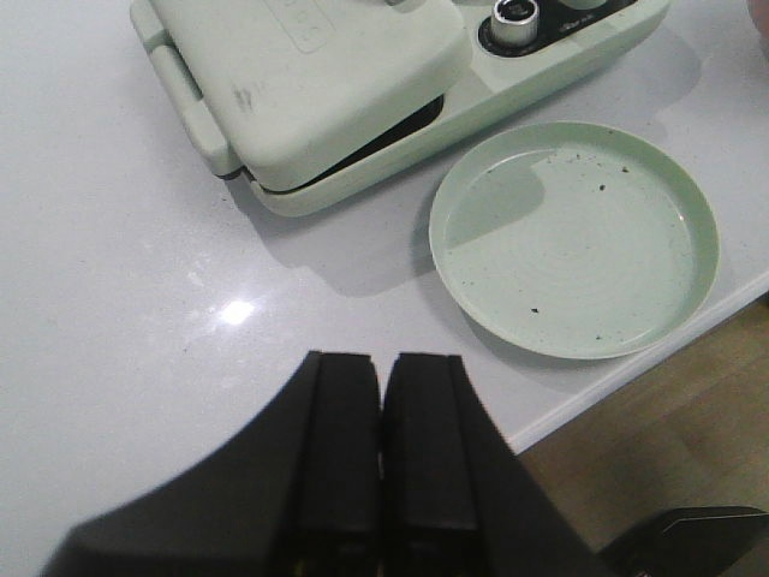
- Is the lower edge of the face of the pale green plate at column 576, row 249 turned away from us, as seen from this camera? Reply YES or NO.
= NO
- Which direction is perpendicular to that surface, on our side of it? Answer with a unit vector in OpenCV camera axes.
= [-0.11, -0.44, -0.89]
